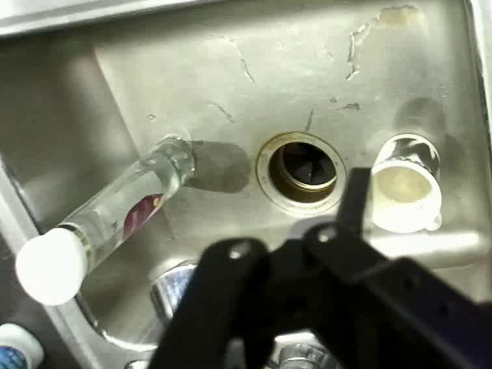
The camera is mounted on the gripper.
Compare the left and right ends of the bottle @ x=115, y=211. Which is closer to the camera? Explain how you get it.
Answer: Ends: left x=24, y=291; right x=190, y=144
Axis, right to left (right, down, forward): x=-0.39, y=0.53, z=-0.75
Result: left
